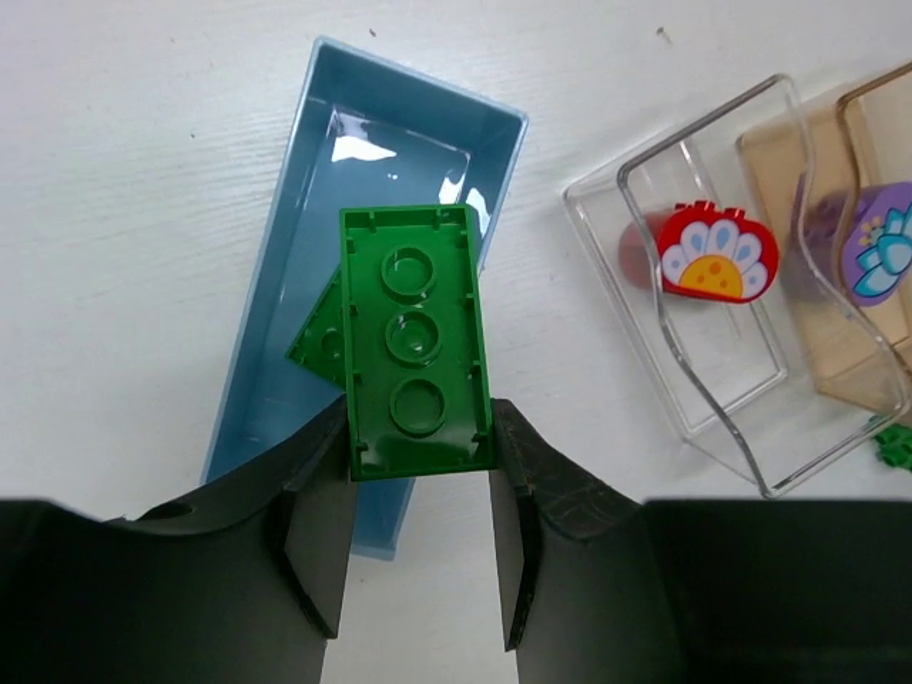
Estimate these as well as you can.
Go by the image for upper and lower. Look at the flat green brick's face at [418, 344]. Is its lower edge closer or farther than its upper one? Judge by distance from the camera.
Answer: closer
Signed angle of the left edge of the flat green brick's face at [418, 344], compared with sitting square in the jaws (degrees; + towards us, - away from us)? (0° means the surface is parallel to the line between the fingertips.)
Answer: 4
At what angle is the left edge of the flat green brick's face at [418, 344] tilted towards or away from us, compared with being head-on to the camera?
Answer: 1 deg towards us
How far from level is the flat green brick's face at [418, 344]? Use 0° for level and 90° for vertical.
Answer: 23 deg
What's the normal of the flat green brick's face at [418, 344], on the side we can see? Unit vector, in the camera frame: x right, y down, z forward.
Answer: [0.09, -0.22, -0.97]
